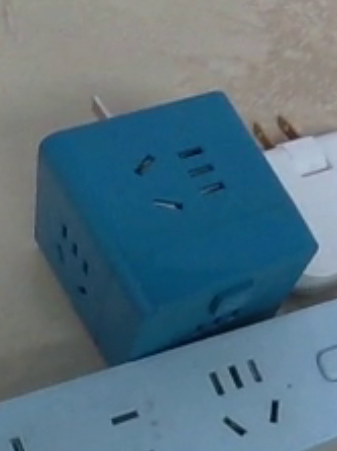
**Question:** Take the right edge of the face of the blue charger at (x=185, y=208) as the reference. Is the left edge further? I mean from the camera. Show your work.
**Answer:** Normal (right, down, forward): x=0.15, y=-0.48, z=-0.86
Result: nope

